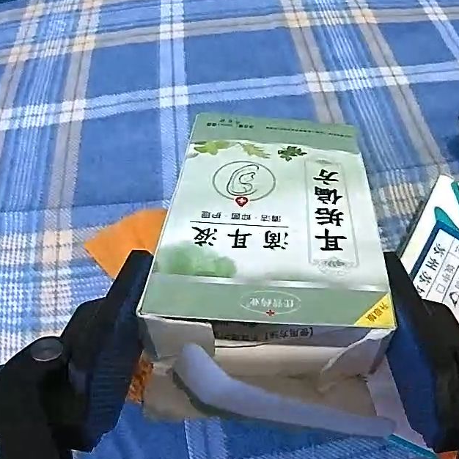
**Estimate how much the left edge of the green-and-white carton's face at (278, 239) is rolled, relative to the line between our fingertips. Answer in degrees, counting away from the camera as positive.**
-3

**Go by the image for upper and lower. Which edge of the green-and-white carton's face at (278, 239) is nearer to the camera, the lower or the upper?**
The lower edge.

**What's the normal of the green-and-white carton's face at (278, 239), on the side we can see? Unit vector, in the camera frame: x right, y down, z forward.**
(0.01, -0.68, -0.73)

